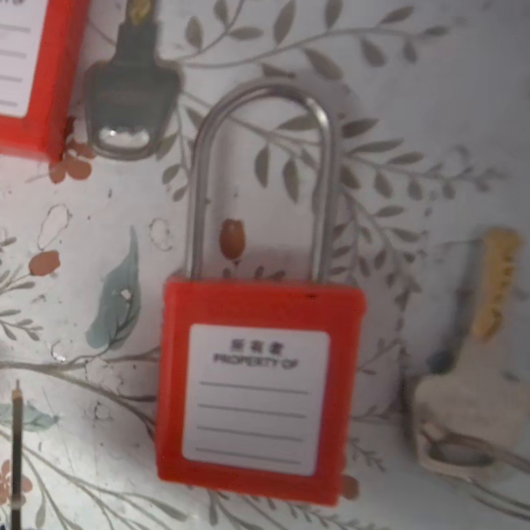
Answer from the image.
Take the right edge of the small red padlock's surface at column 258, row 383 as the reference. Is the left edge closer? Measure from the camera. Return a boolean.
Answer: true
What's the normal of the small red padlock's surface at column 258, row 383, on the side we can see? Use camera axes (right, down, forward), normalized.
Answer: x=0.22, y=0.07, z=-0.97
